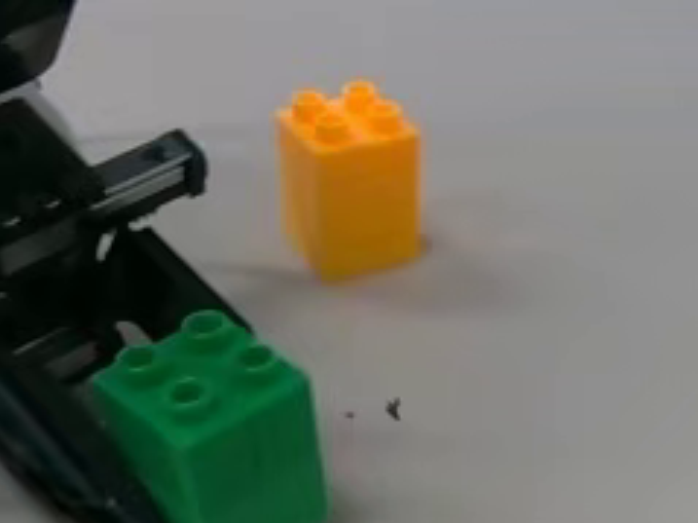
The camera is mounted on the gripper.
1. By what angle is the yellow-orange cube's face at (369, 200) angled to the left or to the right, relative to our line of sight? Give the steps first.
Normal (right, down, forward): [0.41, 0.36, -0.84]
Result: 27° to the right
